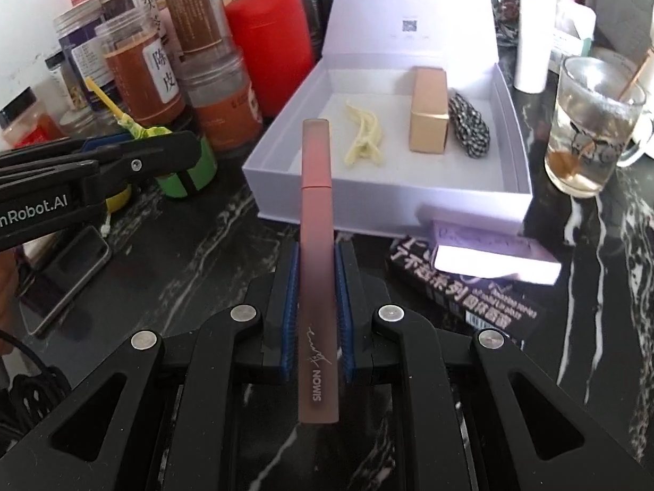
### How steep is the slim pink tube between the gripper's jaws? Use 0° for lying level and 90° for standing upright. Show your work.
Ends: lower column 318, row 424; upper column 316, row 119
Axis, upper to lower (right, down, forward): x=0.02, y=0.92, z=-0.40
Up: x=-0.15, y=-0.57, z=-0.81
Result: 12°.

